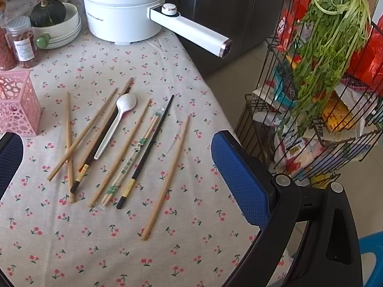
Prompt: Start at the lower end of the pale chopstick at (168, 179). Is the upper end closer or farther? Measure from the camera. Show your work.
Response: Ends: upper (189, 115); lower (143, 240)
Axis, lower to upper (right, down, forward): [0.20, -0.78, 0.59]
Result: farther

